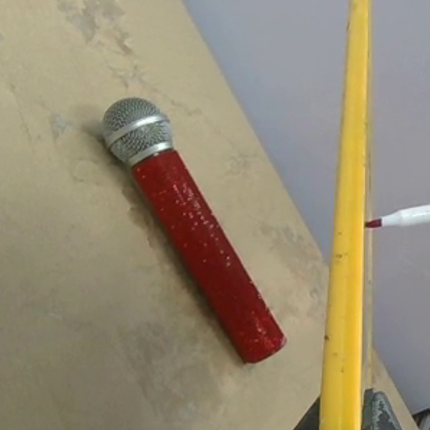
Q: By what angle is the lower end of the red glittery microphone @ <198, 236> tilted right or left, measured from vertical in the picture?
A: 31° right
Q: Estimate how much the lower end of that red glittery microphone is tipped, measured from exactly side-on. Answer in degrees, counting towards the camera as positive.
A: 2
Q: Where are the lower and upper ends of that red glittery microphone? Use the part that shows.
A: <269, 356> and <118, 101>
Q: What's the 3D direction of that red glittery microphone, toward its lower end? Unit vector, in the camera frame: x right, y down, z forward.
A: (0.48, 0.87, -0.06)
